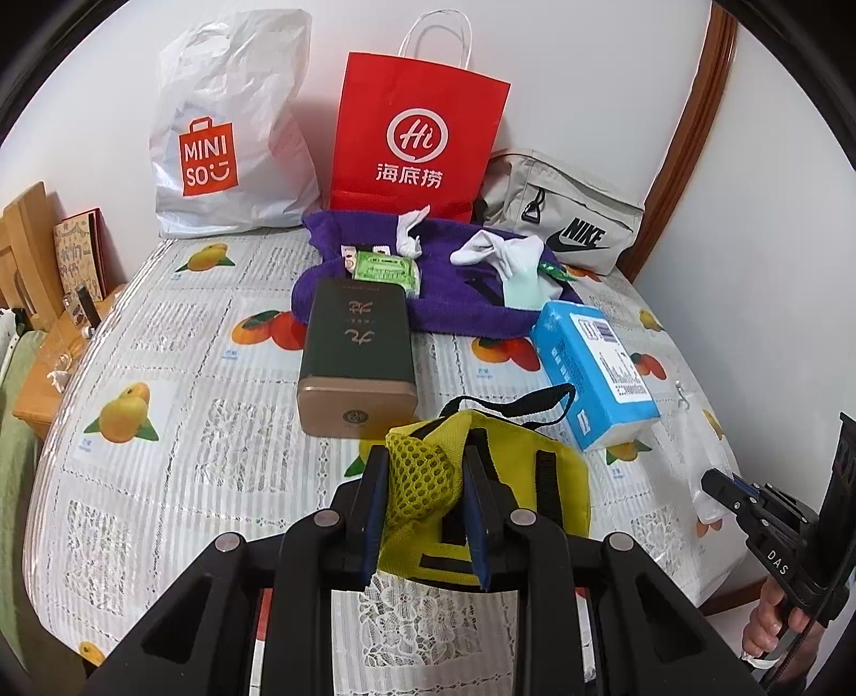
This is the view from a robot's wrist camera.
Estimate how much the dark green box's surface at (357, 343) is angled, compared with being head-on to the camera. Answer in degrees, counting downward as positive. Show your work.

Normal (right, down, forward): x=0.23, y=-0.67, z=-0.70
Result: -43

